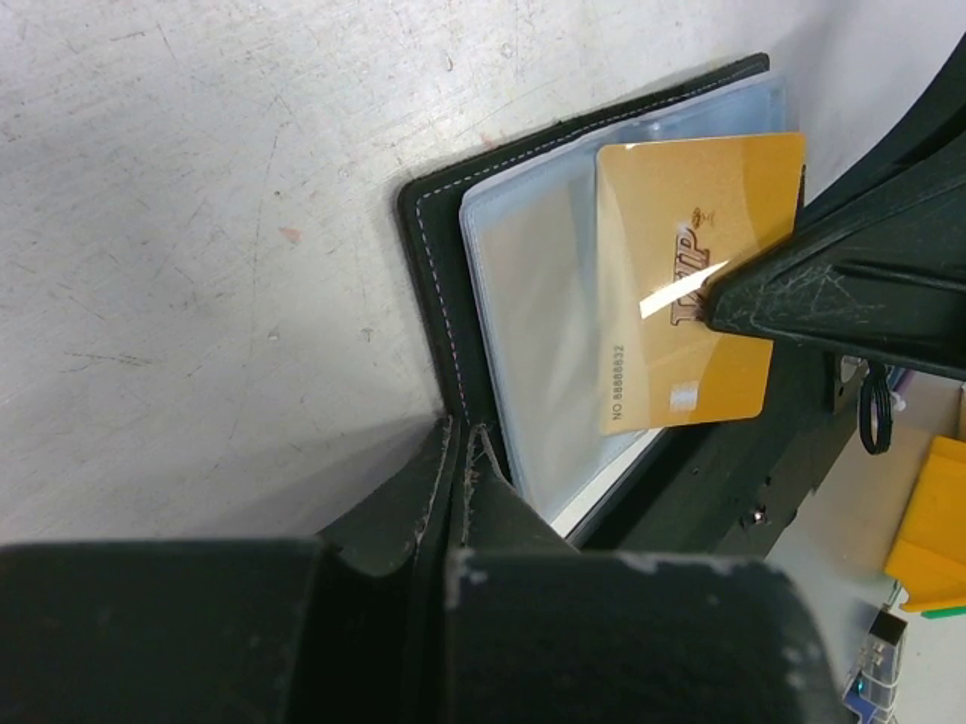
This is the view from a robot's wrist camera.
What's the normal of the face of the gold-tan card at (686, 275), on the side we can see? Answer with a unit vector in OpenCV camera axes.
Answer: (0.11, 0.41, -0.91)
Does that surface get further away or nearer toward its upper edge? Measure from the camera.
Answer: nearer
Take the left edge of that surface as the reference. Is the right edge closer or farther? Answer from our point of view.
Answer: farther
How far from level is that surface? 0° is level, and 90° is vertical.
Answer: 35 degrees
